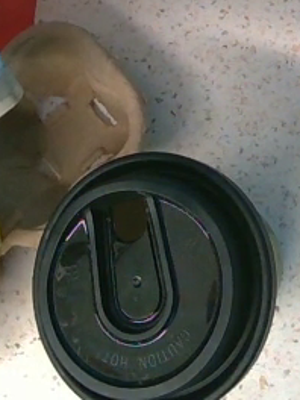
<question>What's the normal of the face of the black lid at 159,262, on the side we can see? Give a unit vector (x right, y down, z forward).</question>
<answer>x=-0.42, y=-0.04, z=-0.91</answer>
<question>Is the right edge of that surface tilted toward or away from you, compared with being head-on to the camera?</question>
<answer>toward me</answer>
